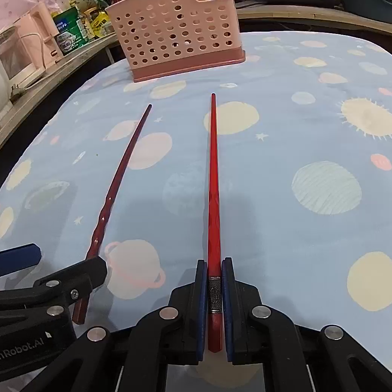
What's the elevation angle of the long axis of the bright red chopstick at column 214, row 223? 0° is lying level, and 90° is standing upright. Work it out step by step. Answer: Ends: lower column 215, row 352; upper column 213, row 93
Axis, upper to lower (right, down, forward): x=-0.04, y=0.76, z=-0.65
Up: x=-0.26, y=-0.60, z=-0.76
Result: 3°
